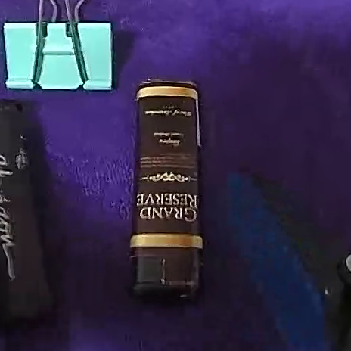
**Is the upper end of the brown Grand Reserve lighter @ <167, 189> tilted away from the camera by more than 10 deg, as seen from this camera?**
yes

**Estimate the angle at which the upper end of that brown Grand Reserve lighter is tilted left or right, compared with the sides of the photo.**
right by 1 deg

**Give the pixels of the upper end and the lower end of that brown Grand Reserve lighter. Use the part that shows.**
<166, 81> and <164, 297>

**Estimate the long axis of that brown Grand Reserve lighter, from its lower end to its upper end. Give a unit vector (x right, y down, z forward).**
x=-0.01, y=-0.93, z=0.37

